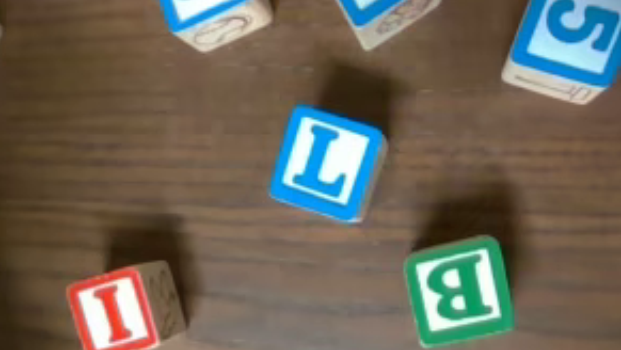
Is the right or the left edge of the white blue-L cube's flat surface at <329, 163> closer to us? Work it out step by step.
Normal (right, down, forward): (-0.18, -0.05, -0.98)
Result: Right.
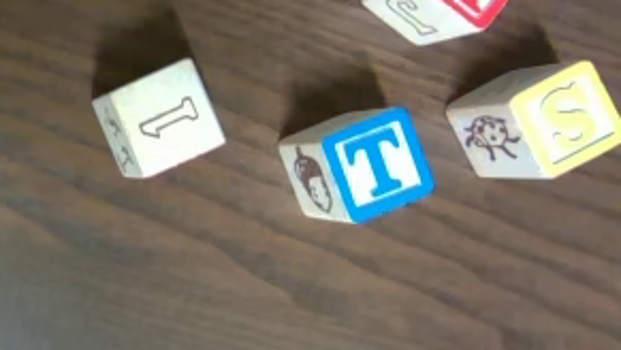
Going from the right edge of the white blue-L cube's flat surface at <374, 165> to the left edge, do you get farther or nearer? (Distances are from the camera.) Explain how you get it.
Normal (right, down, forward): (0.45, 0.01, -0.89)
Result: Nearer.
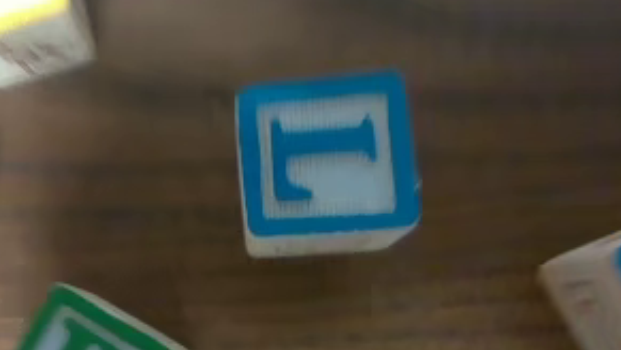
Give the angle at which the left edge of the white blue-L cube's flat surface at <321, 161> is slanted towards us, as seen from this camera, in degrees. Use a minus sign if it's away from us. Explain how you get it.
Normal (right, down, forward): (0.06, -0.24, -0.97)
Result: 4
